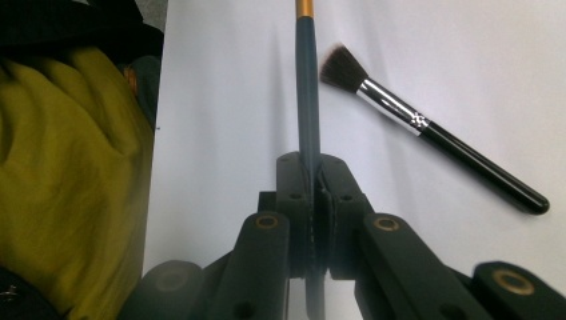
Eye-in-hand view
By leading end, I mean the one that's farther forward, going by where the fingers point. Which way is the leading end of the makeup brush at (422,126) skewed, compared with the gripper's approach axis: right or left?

Left.

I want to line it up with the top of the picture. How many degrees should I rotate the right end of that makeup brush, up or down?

Turn it up by 34 degrees.

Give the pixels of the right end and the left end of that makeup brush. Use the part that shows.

(547,210) and (325,61)

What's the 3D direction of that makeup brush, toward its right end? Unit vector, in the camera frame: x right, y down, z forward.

x=0.76, y=0.61, z=-0.23

